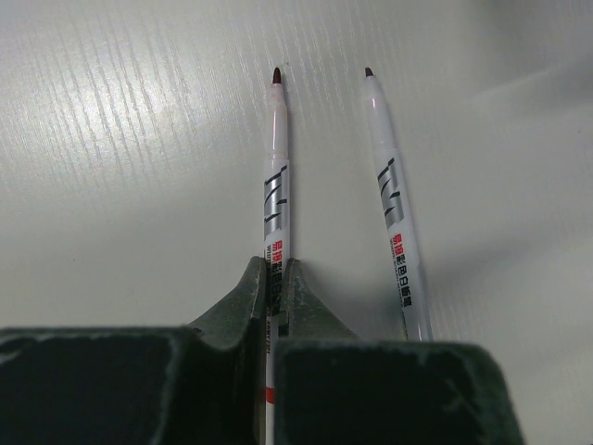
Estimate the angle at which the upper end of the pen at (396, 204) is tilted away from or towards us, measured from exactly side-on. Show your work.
Ends: upper (370, 67); lower (421, 341)
Axis, lower to upper (right, down, forward): [-0.20, -0.98, -0.07]
Result: Towards by 5°

